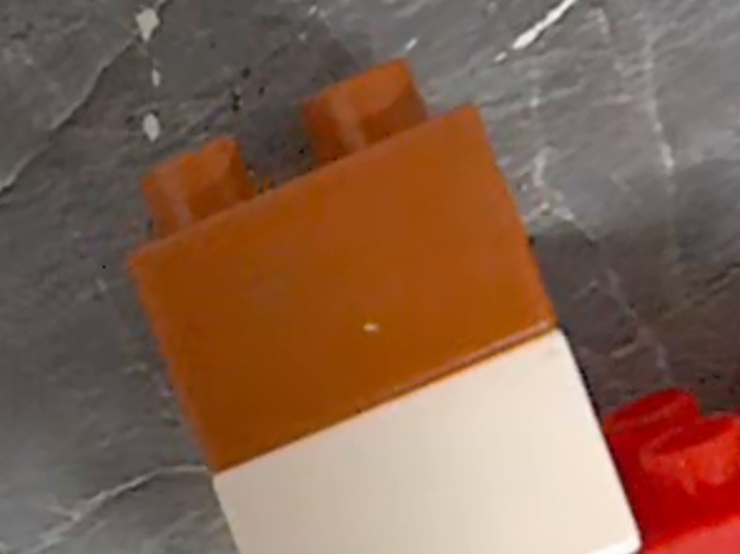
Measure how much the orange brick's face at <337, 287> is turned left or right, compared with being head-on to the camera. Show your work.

Normal (right, down, forward): (0.07, 0.06, -1.00)
Result: Right by 3°

